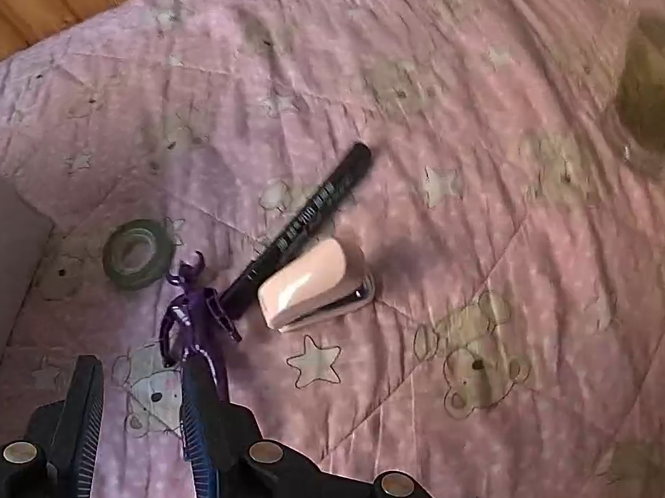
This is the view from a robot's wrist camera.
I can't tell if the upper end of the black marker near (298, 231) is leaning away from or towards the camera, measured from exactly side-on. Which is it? away from the camera
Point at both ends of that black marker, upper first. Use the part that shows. (370, 149) and (222, 311)
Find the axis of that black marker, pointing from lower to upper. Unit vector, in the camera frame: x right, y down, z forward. x=0.64, y=-0.71, z=0.30
